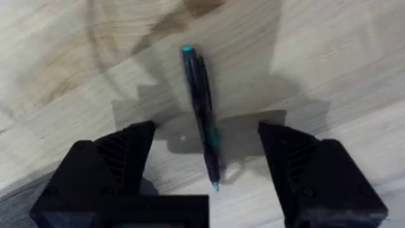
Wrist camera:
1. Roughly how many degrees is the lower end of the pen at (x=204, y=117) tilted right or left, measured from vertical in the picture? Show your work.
Ends: lower (x=218, y=190); upper (x=190, y=45)
Result: 11° right
